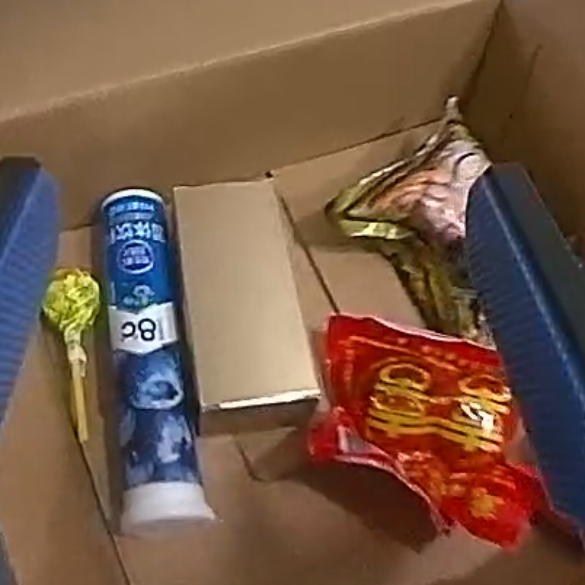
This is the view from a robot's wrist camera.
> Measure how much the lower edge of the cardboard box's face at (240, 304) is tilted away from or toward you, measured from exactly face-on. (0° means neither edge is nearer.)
toward by 28 deg
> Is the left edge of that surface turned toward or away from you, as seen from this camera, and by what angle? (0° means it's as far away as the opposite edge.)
toward by 1 deg
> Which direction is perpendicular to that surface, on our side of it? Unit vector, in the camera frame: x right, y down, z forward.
(0.06, -0.49, -0.87)
